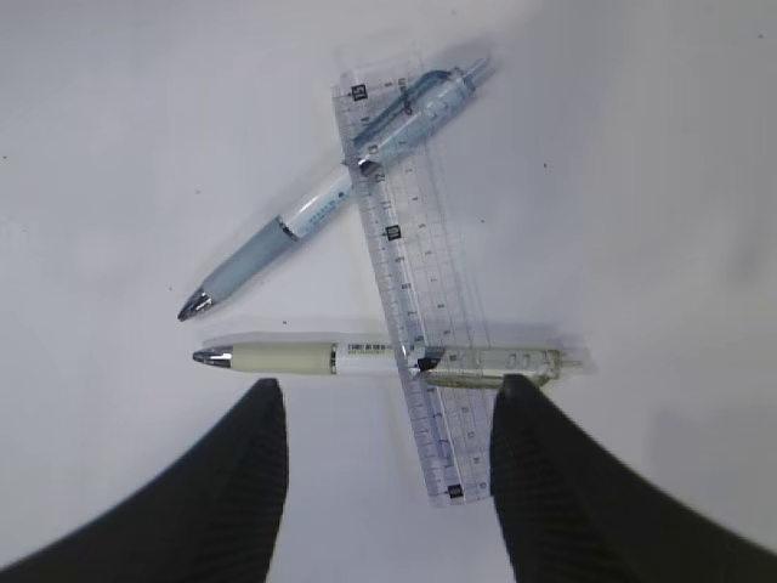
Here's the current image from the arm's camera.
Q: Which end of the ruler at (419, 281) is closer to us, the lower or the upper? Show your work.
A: Ends: upper (371, 66); lower (468, 502)
Axis, lower to upper (right, down, forward): [-0.22, -0.96, -0.18]
Result: upper
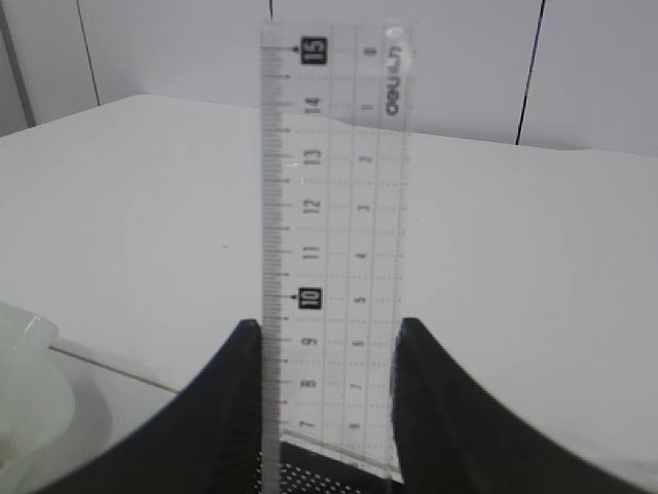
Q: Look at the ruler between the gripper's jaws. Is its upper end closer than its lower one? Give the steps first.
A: Ends: upper (329, 23); lower (334, 492)
Axis, lower to upper (right, down, forward): [-0.01, -0.96, -0.28]
Result: yes
